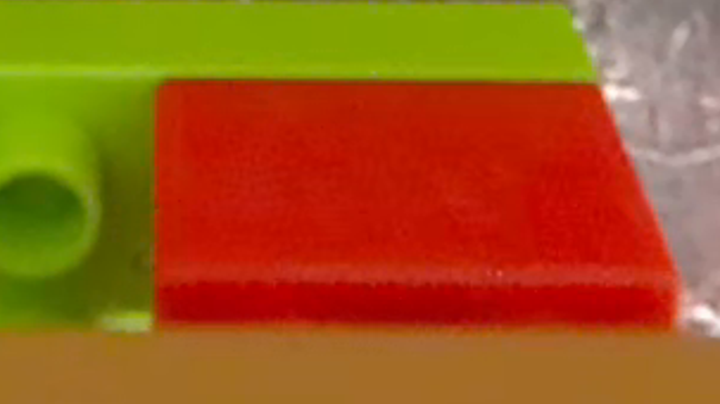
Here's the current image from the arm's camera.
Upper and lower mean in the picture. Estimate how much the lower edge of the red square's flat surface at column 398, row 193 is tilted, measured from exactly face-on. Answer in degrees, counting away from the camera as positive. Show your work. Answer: Normal (right, down, forward): (0.07, -0.74, -0.67)
Result: -48
